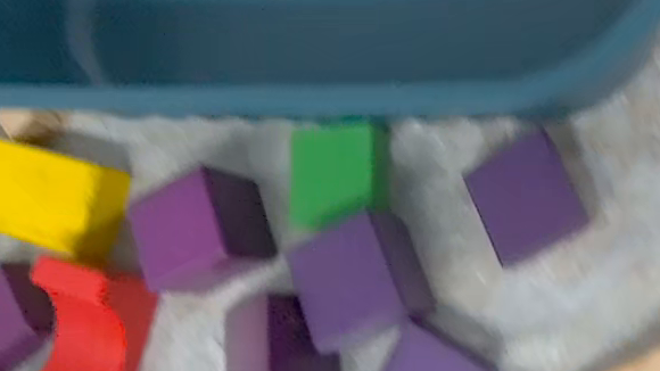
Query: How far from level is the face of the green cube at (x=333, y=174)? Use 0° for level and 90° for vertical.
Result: 5°.
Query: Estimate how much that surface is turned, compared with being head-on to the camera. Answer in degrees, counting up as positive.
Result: 5
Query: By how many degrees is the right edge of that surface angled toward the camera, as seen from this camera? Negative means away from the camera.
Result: 28
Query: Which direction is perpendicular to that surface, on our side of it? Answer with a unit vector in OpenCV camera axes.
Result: x=-0.48, y=-0.07, z=-0.88
